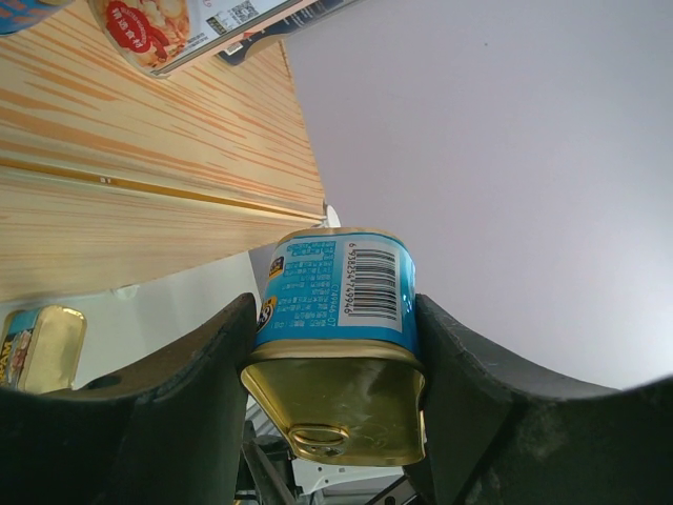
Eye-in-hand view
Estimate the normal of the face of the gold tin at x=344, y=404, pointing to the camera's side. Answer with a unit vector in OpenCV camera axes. x=-0.07, y=0.72, z=-0.69
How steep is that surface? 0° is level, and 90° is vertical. 86 deg
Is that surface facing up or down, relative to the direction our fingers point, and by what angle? 4 deg up
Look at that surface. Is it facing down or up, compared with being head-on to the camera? Down
